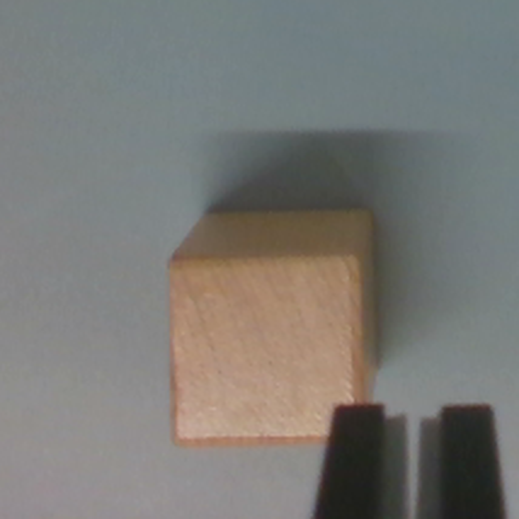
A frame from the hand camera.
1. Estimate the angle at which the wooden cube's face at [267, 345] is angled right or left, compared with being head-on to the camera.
8° left
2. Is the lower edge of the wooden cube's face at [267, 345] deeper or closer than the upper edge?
deeper
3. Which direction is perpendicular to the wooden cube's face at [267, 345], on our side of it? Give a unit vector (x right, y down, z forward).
(-0.14, 0.25, -0.96)
